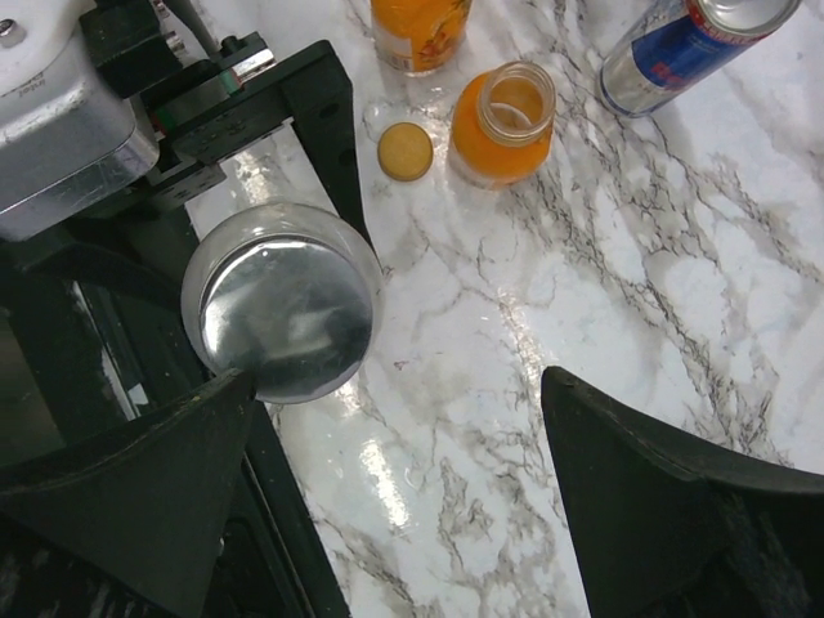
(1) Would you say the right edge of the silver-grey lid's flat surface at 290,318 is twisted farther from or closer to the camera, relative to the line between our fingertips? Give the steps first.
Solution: Normal (right, down, forward): [0.24, 0.18, -0.95]
Line between the fingertips: [1.00, -0.01, -0.01]
Result: Farther from the camera.
